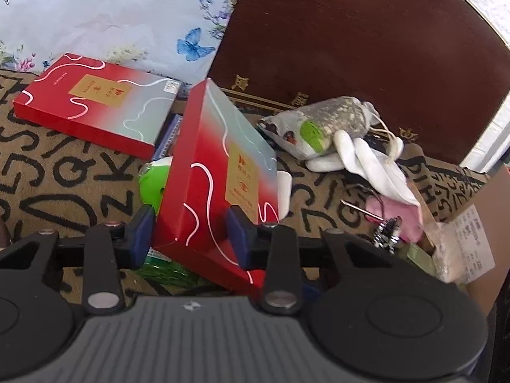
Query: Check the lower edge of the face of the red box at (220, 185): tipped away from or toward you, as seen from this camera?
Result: toward
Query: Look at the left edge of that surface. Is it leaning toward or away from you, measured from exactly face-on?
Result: toward
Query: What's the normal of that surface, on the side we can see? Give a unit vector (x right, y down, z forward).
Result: x=0.82, y=-0.34, z=-0.46
